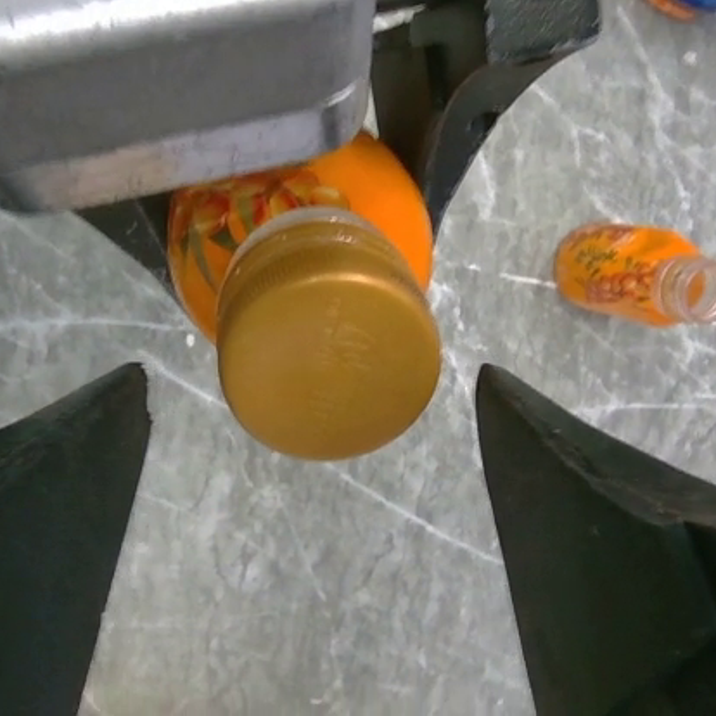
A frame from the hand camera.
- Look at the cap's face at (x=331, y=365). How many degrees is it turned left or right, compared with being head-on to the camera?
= 6 degrees right
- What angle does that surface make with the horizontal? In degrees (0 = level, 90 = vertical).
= 15 degrees
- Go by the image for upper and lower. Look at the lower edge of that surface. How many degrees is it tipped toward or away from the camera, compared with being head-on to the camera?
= 29 degrees away from the camera
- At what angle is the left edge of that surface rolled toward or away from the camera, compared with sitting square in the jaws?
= 6 degrees toward the camera
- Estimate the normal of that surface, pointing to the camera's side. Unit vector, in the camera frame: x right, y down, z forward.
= (0.12, 0.47, -0.88)
